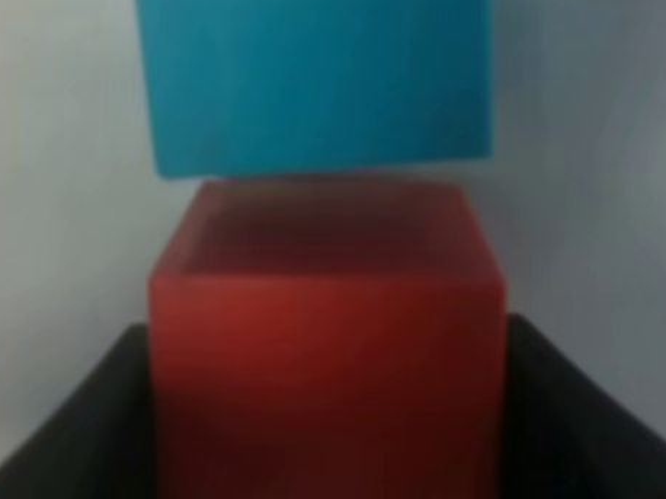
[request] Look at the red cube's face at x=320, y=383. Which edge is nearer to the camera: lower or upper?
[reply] Upper.
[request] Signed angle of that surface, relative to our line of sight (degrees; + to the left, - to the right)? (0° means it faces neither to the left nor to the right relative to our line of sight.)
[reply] 0
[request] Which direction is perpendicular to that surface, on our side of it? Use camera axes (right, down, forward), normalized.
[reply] [0.01, 0.31, -0.95]
